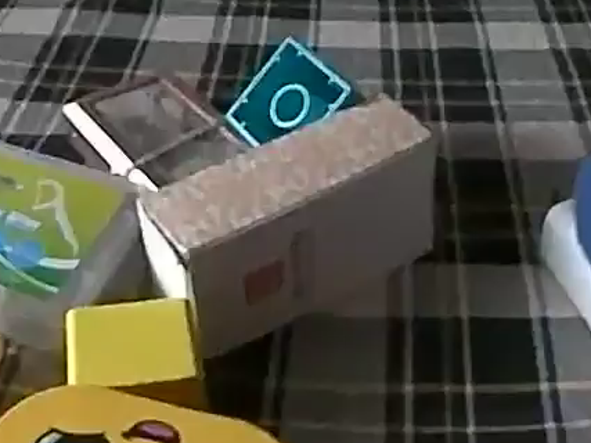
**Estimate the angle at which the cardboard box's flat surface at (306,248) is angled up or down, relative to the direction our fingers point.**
0 deg.

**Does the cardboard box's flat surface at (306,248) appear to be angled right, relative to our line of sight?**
Yes.

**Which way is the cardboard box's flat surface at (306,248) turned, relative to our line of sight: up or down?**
Down.

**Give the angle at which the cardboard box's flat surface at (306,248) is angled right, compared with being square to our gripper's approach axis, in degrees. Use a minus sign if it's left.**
29

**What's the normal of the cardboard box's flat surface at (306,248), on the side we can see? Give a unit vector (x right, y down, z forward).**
(0.56, 0.51, -0.65)

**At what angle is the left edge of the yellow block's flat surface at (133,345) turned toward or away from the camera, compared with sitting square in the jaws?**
Away from the camera by 3 deg.

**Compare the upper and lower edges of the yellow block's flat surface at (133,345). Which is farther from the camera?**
The upper edge.

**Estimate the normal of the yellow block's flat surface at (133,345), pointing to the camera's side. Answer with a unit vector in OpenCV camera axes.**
(0.00, -0.72, -0.69)

